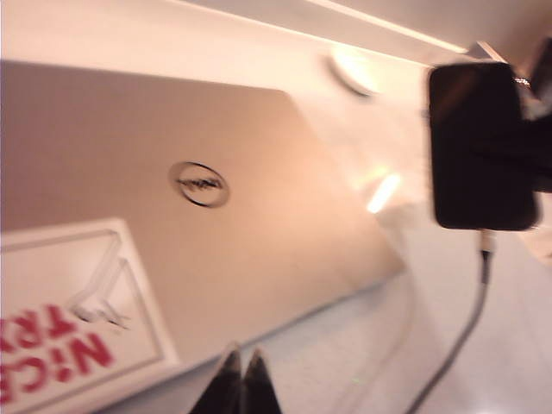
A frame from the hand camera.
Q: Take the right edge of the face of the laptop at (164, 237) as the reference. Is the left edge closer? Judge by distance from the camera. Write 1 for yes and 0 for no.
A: 1
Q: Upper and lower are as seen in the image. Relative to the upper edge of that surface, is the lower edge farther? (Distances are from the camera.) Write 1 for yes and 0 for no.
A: 0
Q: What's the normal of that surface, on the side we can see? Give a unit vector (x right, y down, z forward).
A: (0.49, -0.57, -0.66)
